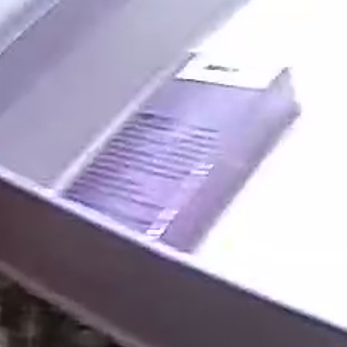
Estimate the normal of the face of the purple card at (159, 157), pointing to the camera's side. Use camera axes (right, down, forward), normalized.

[-0.38, -0.71, -0.59]

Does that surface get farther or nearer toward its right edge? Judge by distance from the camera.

Nearer

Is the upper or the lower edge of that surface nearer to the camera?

The lower edge

